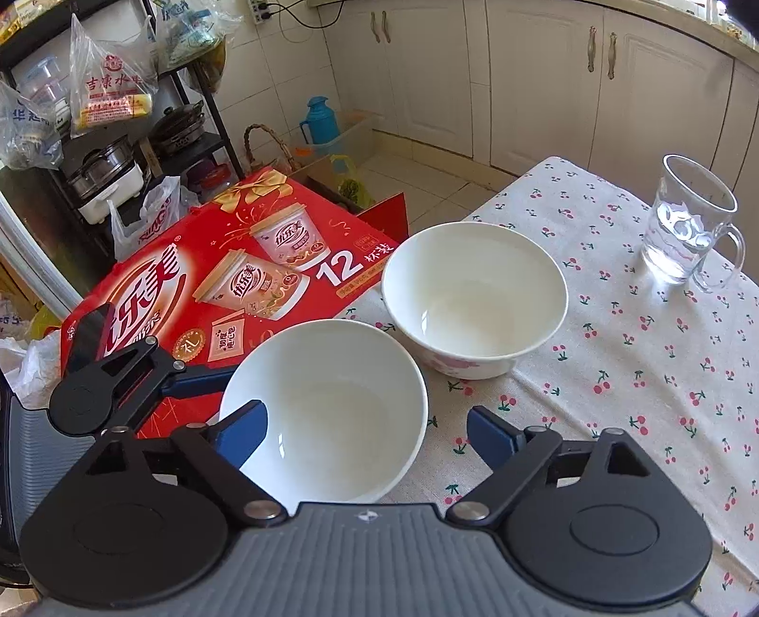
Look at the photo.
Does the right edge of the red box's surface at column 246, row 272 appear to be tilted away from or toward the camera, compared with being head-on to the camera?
toward
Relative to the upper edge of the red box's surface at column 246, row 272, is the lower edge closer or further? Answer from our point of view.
closer
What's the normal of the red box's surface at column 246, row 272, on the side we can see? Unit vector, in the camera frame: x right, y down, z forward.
x=-0.14, y=-0.60, z=-0.78
